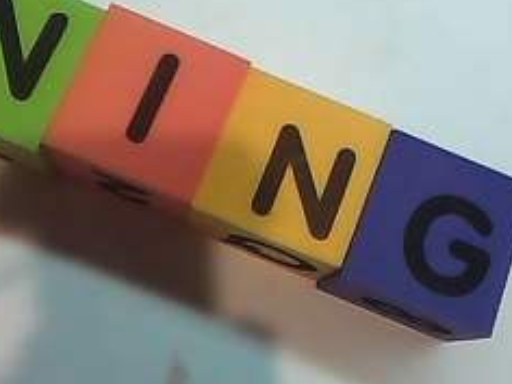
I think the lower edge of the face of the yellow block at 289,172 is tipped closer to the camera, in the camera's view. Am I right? Yep
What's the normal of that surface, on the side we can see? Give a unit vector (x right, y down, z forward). (0.11, -0.15, -0.98)
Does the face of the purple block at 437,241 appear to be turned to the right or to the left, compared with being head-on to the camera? Right
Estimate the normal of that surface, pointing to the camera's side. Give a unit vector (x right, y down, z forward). (0.10, -0.15, -0.98)
